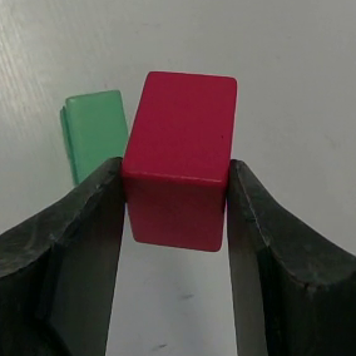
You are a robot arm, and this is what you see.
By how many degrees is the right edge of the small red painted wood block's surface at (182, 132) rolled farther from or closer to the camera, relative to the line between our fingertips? Closer to the camera by 1°
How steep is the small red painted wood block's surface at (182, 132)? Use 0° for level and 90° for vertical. 36°
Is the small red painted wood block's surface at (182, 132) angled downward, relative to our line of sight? No
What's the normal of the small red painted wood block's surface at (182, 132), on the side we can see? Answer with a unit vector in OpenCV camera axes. x=-0.05, y=-0.53, z=-0.85
